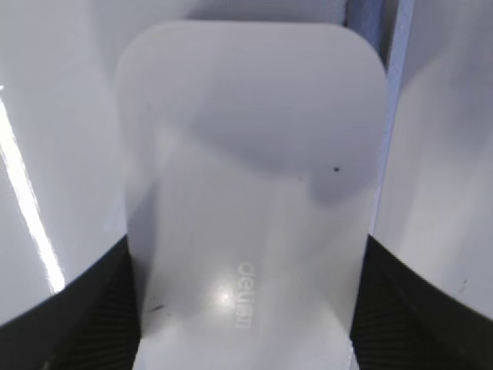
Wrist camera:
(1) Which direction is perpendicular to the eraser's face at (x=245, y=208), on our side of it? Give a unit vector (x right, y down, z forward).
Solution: x=0.01, y=0.35, z=-0.94
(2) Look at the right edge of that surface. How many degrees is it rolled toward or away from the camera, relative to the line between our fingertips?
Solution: toward the camera by 1°
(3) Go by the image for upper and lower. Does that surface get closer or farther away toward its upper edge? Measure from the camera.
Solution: closer
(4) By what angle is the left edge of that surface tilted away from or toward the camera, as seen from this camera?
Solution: toward the camera by 1°
